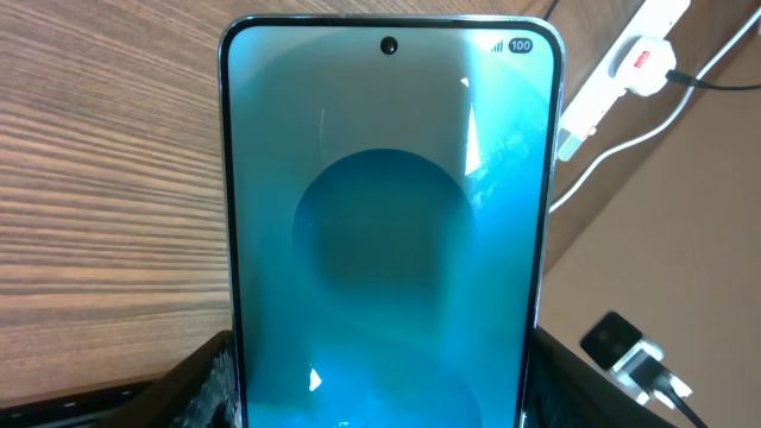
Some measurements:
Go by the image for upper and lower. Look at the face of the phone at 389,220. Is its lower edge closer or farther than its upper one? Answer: farther
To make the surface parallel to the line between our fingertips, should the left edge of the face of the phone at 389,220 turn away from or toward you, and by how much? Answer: turn it 2° toward me
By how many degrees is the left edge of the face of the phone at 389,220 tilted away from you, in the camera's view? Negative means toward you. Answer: 1
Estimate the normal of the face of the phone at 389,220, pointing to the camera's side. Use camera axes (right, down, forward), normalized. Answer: (-0.04, 0.20, -0.98)
